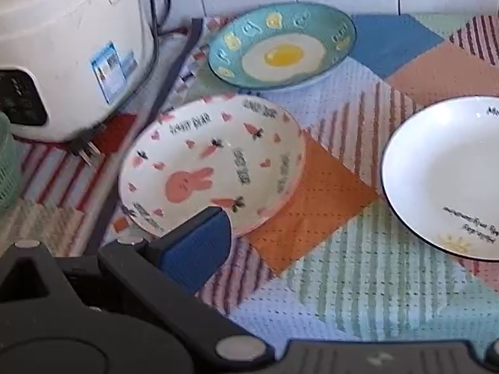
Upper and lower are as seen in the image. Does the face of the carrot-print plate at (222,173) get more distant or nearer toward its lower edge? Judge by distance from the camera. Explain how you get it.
Normal (right, down, forward): (-0.24, -0.63, -0.74)
Result: Nearer.
